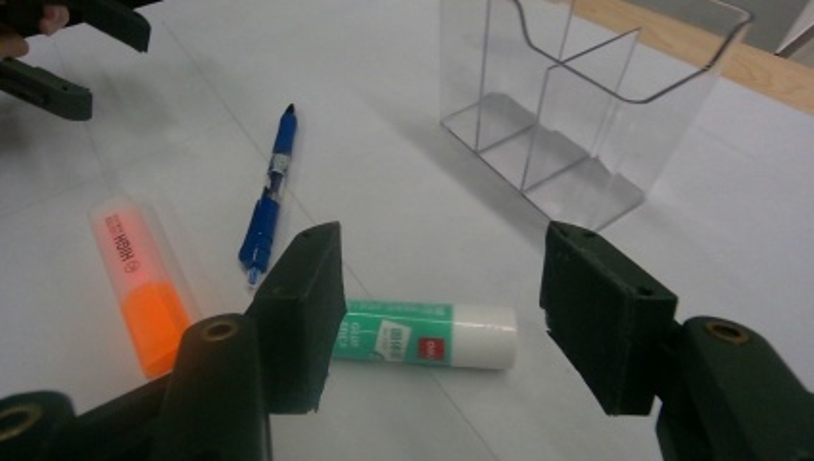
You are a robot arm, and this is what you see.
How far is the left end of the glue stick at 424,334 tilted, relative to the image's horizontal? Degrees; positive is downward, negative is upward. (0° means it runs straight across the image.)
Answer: -4
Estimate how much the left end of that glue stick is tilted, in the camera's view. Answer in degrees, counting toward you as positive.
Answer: -2
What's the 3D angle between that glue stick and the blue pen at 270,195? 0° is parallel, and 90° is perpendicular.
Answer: 84 deg
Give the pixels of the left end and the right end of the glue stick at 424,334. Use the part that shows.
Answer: 334,328 and 516,341
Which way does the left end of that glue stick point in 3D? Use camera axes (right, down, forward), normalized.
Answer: x=-1.00, y=-0.05, z=0.09
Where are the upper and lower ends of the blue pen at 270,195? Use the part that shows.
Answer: 294,105 and 247,286
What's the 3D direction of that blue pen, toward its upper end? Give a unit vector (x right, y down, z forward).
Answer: x=-0.01, y=-0.79, z=0.62
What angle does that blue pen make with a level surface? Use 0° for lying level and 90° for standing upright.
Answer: 0 deg
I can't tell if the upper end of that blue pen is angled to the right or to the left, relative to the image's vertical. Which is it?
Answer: to the right
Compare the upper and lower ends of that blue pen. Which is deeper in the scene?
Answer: the upper end
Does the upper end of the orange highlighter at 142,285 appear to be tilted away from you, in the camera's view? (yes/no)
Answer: yes
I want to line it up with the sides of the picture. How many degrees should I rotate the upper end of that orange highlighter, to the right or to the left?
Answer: turn it to the right by 21 deg
